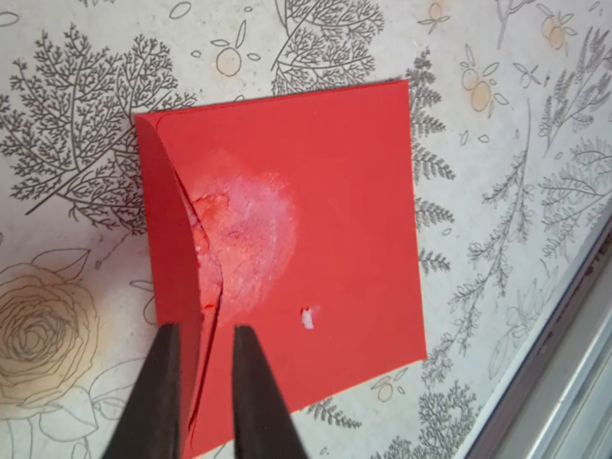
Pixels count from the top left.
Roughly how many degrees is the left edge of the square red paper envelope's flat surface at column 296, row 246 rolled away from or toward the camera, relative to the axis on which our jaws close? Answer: 22° toward
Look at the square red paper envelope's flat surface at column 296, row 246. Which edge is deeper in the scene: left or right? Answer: Right
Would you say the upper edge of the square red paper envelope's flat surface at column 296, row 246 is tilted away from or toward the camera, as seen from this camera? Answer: Toward
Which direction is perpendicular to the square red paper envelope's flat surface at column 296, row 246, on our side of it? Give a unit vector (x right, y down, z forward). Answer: (0.55, 0.27, -0.79)
